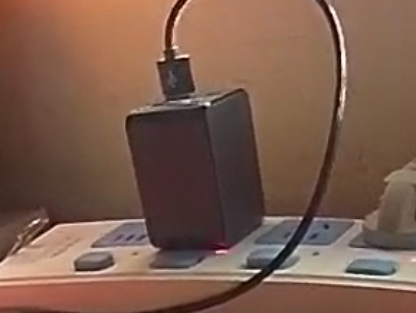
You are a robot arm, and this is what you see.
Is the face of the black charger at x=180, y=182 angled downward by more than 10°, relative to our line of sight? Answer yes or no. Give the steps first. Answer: Normal (right, down, forward): (-0.39, 0.28, -0.88)
Result: Yes.
